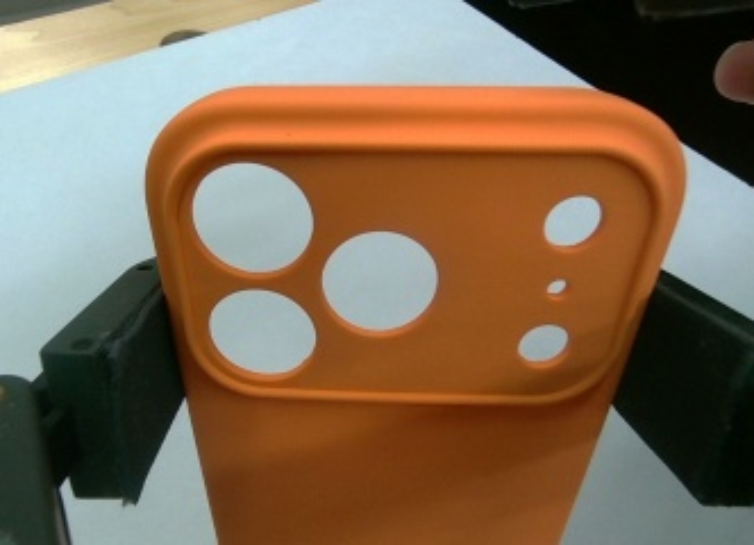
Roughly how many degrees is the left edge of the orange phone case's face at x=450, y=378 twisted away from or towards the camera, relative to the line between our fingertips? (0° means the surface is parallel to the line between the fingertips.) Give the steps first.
Normal (right, down, forward): (0.04, 0.44, -0.90)
Line between the fingertips: (1.00, 0.00, 0.08)
Result: Away by 2°.
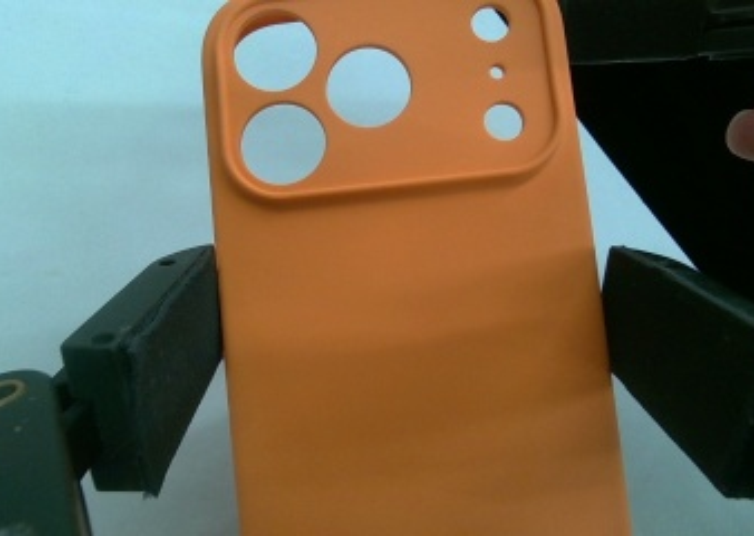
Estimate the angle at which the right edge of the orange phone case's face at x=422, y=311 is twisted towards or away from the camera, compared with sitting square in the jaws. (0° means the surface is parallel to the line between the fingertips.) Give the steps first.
Normal (right, down, forward): (0.01, -0.06, -1.00)
Line between the fingertips: (1.00, 0.00, 0.04)
Result: Towards by 1°.
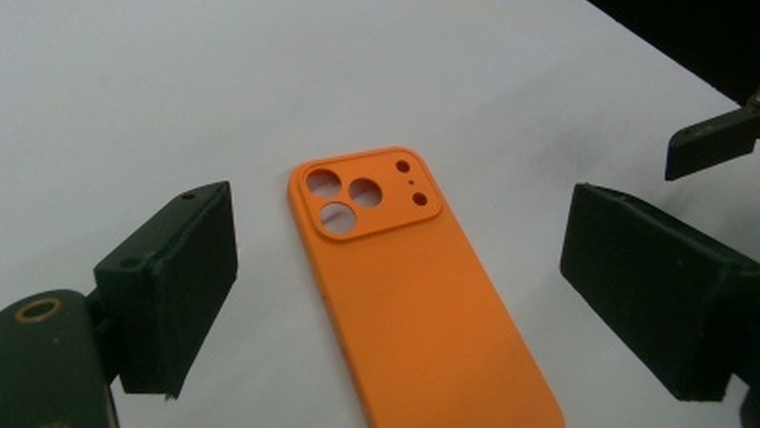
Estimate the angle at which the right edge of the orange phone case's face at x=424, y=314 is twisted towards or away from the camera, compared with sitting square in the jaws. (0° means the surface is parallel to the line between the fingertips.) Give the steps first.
Normal (right, down, forward): (0.26, -0.49, -0.83)
Line between the fingertips: (1.00, 0.00, 0.06)
Result: Away by 13°.
